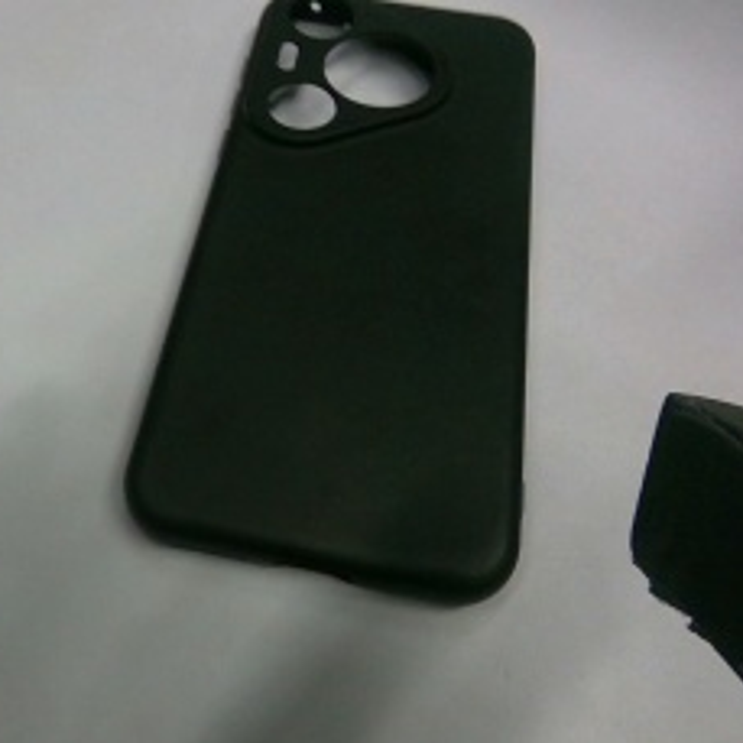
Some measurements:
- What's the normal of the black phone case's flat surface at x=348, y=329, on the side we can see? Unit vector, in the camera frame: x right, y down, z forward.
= [0.20, -0.44, -0.88]
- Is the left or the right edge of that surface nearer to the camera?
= left
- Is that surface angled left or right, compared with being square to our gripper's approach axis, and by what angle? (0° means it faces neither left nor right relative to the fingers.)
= right by 1 degree
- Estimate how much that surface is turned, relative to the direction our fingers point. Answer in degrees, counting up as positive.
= 43
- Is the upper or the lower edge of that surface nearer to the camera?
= lower
